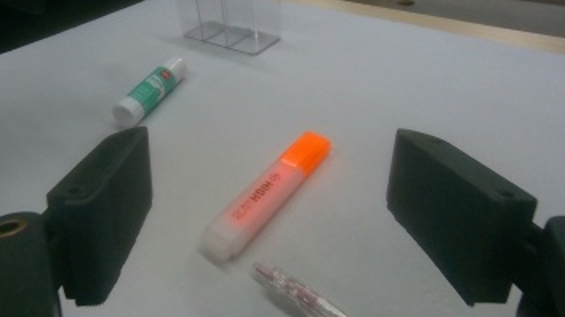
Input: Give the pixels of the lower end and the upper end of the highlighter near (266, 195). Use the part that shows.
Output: (207, 256) and (323, 136)
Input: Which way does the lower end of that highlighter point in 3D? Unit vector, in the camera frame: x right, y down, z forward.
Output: [-0.57, 0.56, -0.60]
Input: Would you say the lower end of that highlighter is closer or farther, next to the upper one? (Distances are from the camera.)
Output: Closer
